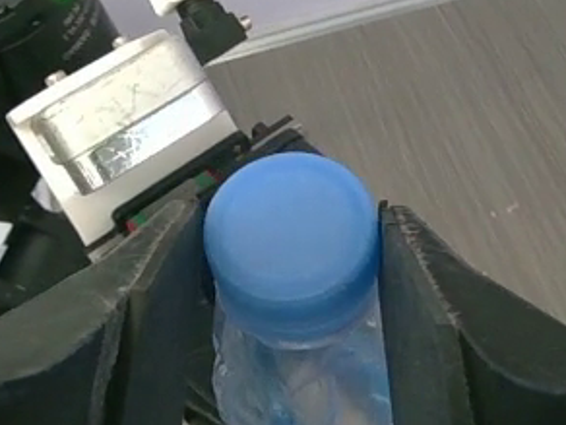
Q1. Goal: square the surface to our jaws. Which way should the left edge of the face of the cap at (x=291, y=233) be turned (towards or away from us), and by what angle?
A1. Turn it towards us by 7 degrees.

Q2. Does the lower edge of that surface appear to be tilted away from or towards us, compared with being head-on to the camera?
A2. Towards us.

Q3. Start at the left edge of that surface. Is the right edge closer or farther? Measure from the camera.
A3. Closer.

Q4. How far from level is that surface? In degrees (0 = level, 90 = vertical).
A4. 3 degrees.

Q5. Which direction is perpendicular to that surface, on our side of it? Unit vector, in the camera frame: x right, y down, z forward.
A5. x=-0.14, y=-0.46, z=-0.88

